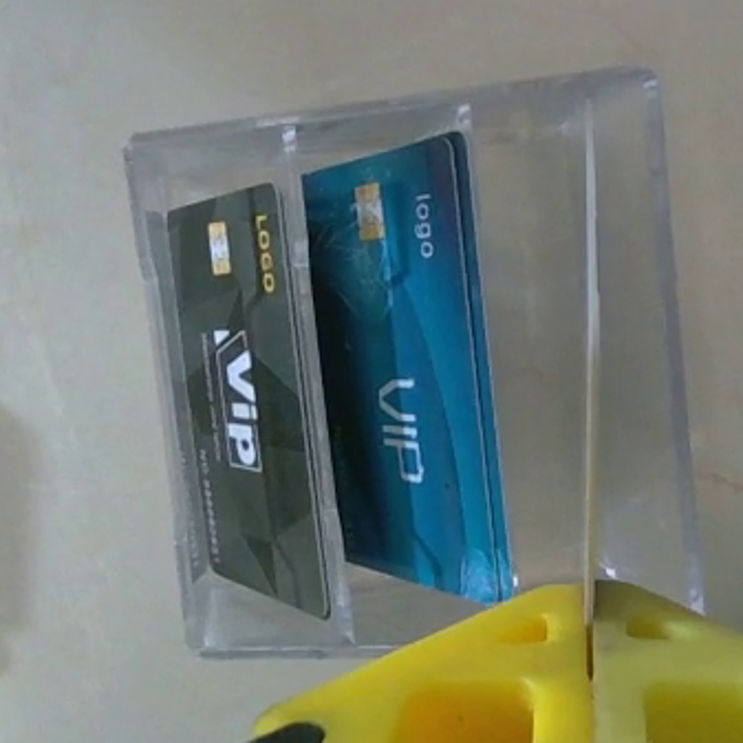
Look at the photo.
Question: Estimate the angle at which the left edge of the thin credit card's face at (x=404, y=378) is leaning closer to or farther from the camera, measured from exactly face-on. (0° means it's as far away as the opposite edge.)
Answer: 52 degrees farther

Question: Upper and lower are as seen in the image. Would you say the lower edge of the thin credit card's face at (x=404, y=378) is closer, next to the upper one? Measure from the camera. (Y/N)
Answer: N

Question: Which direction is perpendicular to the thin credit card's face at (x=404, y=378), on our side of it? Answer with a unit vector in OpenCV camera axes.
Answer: [-0.80, 0.15, -0.58]

